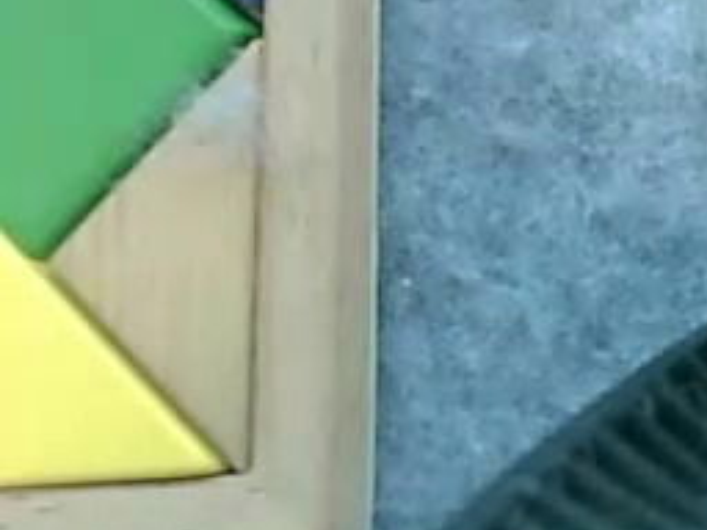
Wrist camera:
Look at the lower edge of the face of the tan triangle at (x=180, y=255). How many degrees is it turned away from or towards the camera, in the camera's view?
towards by 5 degrees
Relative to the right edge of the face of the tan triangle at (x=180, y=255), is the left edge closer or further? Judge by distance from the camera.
further
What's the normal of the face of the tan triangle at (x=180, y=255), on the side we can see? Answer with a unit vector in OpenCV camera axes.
x=-0.48, y=-0.06, z=-0.87
